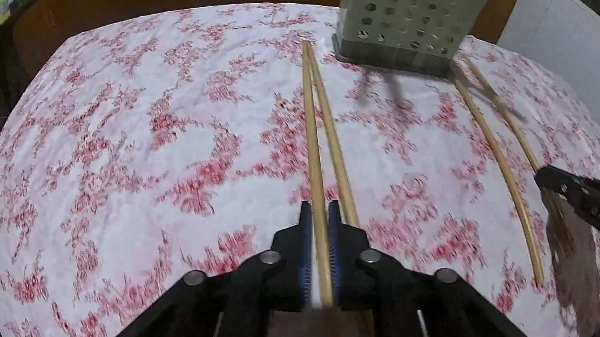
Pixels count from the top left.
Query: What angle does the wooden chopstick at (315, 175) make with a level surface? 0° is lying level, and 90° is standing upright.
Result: 0°
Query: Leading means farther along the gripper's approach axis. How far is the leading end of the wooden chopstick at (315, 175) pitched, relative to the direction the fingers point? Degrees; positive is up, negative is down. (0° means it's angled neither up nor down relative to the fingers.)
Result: 37
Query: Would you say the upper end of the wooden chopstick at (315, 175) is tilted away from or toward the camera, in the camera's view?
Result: away
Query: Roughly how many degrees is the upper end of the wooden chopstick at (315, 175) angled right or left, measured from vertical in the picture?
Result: left by 6°
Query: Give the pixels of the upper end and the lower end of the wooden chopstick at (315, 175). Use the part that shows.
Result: (303, 42) and (329, 308)
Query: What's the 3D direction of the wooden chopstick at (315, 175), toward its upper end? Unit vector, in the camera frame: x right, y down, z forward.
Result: (-0.05, -0.84, 0.54)
